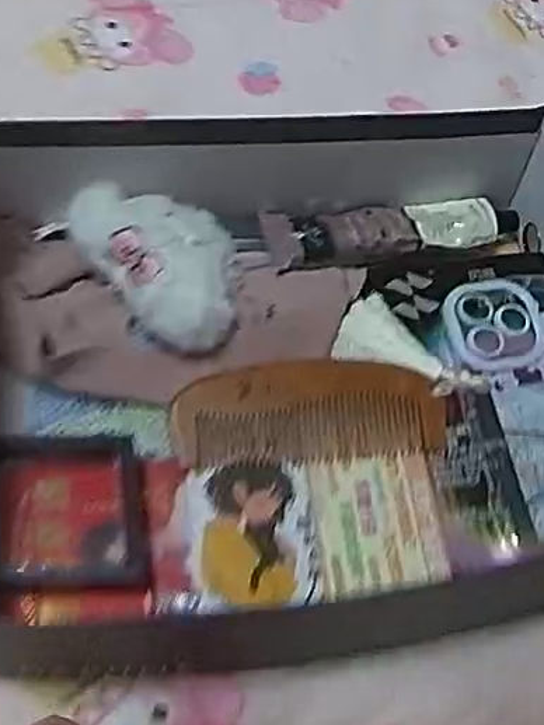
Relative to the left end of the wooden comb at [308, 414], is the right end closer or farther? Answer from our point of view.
farther
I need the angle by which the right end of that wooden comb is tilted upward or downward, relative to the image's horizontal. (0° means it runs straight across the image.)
2° up
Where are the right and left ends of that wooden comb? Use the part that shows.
[445, 404] and [171, 416]
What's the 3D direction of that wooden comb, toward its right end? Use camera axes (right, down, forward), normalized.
(0.99, -0.01, 0.13)
